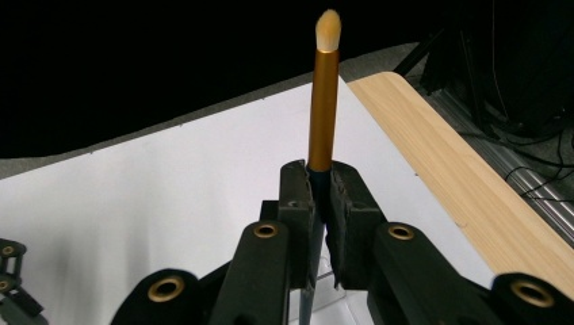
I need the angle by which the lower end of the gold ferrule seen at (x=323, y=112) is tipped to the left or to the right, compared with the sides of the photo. 5 degrees left.
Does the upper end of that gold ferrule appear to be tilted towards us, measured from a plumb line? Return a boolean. False
